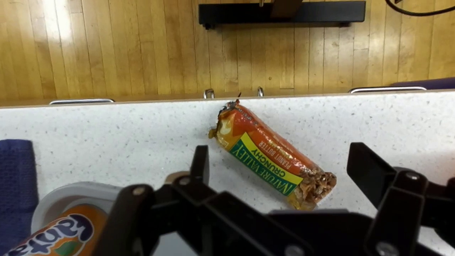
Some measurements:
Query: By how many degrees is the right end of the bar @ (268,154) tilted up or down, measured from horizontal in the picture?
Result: Down by 40°
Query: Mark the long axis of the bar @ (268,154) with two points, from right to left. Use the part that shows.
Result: (323,199) and (218,112)
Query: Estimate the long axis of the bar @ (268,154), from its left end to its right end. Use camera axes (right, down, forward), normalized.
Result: x=0.77, y=0.64, z=-0.03
